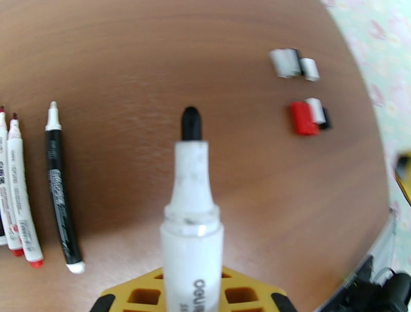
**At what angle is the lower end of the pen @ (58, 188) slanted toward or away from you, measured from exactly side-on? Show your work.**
Ends: lower (78, 273); upper (53, 101)
Axis, upper to lower (right, down, forward): x=0.18, y=0.98, z=-0.09
Result: 3° toward me

